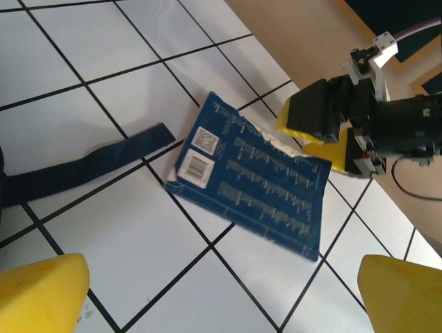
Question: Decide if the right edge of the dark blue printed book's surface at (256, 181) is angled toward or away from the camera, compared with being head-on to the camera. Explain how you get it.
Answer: Normal (right, down, forward): x=0.44, y=-0.34, z=-0.83
Result: Away.

